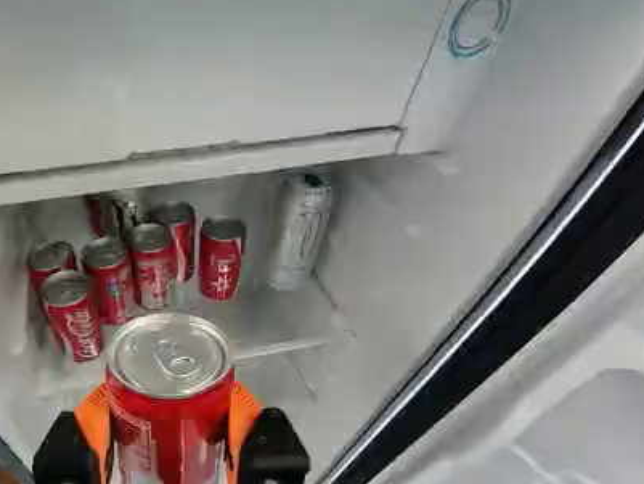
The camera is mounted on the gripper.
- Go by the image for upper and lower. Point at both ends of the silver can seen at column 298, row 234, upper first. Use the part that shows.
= column 313, row 174 and column 284, row 290
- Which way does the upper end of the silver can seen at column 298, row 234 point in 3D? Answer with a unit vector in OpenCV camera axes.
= x=0.21, y=-0.81, z=-0.54
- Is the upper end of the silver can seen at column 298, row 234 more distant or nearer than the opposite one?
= nearer
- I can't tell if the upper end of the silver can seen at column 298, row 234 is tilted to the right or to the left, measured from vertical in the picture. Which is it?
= right
